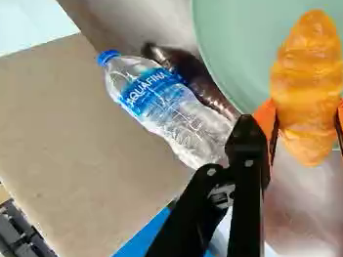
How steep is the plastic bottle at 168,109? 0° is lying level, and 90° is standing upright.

2 degrees

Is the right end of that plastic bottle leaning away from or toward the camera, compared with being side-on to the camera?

toward

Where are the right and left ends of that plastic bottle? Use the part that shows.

225,158 and 103,52

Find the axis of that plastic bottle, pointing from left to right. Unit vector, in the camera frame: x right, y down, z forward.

(0.69, 0.67, -0.27)

